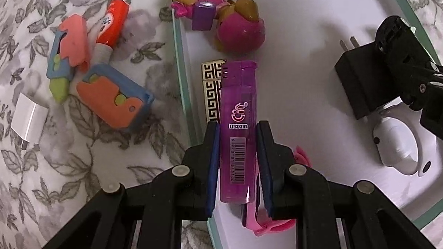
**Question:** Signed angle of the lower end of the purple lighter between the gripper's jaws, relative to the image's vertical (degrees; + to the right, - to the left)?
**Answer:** 0

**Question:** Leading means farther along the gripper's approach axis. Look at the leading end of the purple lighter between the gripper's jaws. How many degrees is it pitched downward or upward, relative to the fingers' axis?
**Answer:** 60 deg up.

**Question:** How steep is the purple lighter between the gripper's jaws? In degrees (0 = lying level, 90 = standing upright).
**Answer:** 8 deg.

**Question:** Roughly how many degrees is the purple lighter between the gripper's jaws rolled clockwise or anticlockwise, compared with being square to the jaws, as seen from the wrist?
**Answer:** 0 deg.

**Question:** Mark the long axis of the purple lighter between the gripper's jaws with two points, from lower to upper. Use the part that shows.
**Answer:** (x=238, y=203) and (x=237, y=60)

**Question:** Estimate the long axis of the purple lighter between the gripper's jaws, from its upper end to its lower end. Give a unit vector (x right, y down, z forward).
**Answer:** [0.00, 1.00, -0.02]

